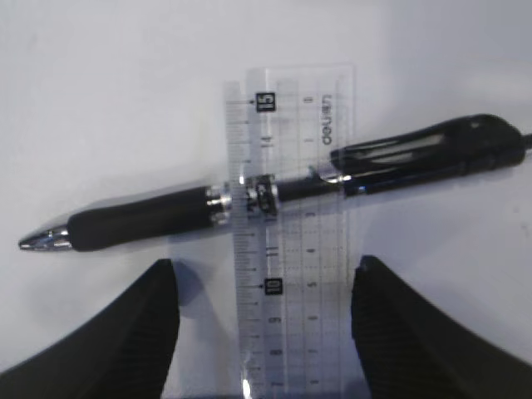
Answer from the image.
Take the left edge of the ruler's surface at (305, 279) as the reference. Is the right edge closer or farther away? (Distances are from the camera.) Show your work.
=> Normal (right, down, forward): (0.18, 0.21, -0.96)
Result: farther away
